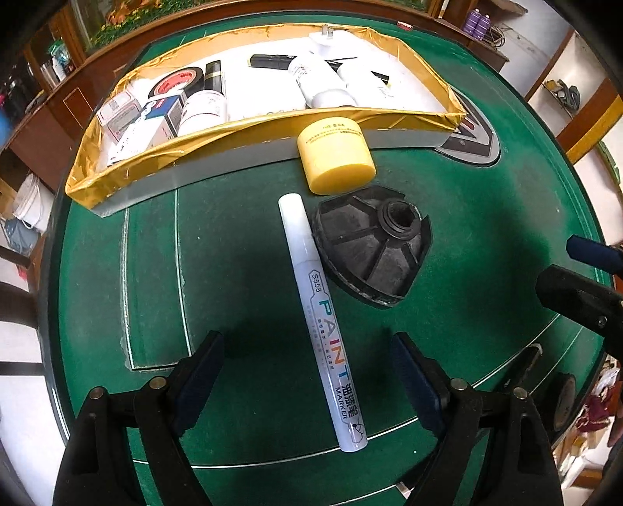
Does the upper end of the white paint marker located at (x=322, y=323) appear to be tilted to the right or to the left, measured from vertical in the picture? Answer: to the left
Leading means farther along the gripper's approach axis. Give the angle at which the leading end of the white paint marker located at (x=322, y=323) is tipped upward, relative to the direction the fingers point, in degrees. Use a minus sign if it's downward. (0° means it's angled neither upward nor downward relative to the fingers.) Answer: 59
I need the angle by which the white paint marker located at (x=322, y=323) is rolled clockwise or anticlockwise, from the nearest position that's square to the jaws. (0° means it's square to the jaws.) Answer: anticlockwise by 17°
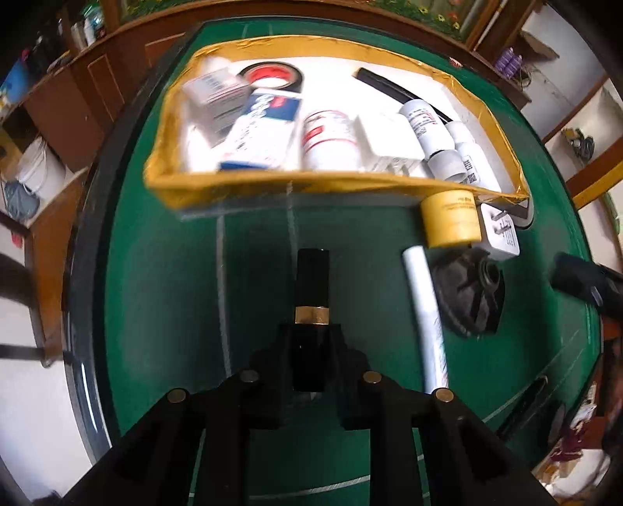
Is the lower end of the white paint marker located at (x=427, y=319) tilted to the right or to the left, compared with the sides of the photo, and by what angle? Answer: to the right by 10°
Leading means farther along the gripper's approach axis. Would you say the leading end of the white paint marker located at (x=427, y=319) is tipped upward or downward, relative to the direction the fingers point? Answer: upward
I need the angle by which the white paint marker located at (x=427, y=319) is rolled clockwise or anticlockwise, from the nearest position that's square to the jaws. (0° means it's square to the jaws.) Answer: anticlockwise by 10°
